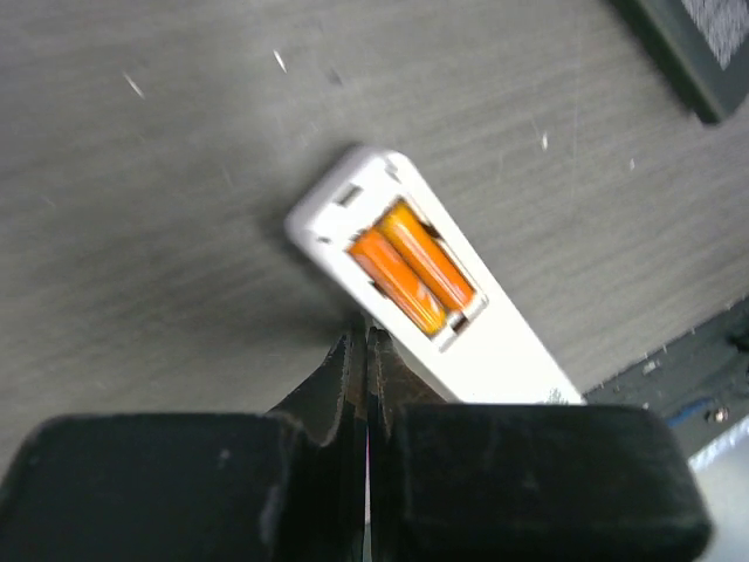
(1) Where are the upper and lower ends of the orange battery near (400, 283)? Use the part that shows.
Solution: (359, 237) and (440, 329)
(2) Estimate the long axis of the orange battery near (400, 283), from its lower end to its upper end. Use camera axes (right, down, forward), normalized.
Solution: (-0.59, -0.63, -0.51)
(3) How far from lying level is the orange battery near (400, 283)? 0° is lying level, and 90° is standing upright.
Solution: 2°
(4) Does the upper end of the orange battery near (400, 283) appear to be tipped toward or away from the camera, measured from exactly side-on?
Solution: Toward
